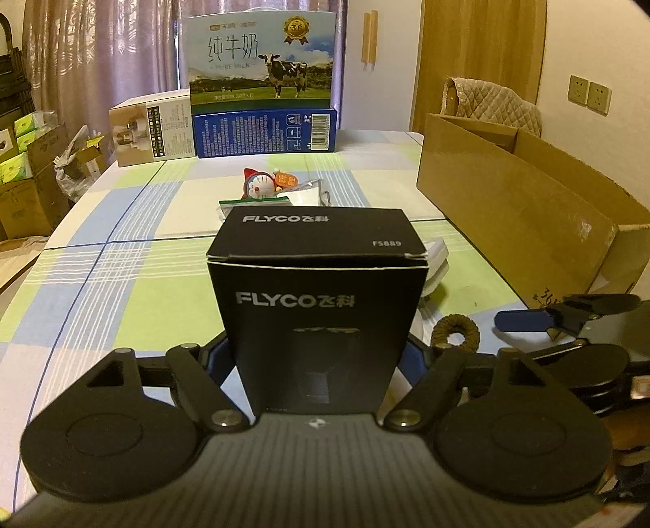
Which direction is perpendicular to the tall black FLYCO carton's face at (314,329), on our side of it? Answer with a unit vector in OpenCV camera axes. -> (0.03, 0.54, -0.84)
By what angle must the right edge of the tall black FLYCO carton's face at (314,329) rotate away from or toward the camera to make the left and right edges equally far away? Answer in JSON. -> {"turn": "none", "degrees": 0}
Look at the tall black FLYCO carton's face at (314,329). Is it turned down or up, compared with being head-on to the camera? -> Down.
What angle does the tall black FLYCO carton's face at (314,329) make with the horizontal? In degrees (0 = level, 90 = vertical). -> 84°.
